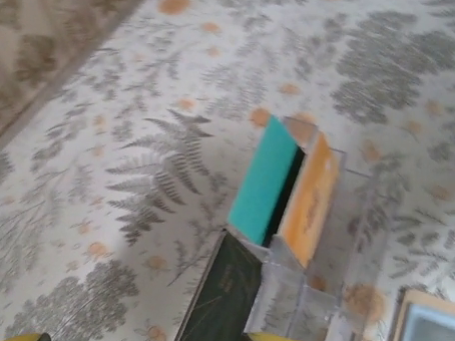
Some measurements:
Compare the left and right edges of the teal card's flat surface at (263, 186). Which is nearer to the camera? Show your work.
Normal (right, down, forward): [0.72, -0.09, -0.69]
Result: left

